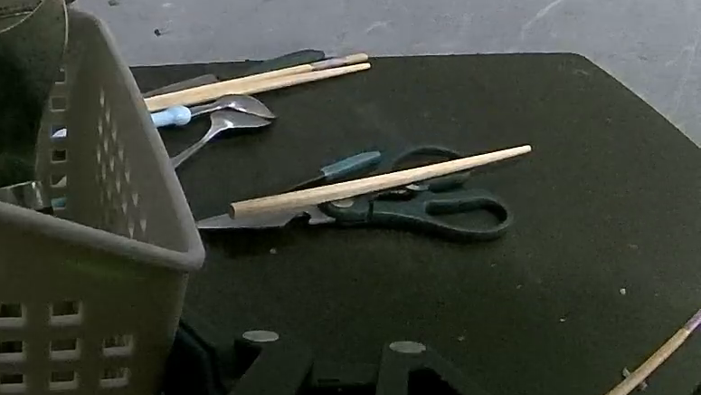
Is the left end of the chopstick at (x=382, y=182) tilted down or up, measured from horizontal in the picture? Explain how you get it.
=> Ends: left (x=230, y=212); right (x=531, y=148)
Result: Down
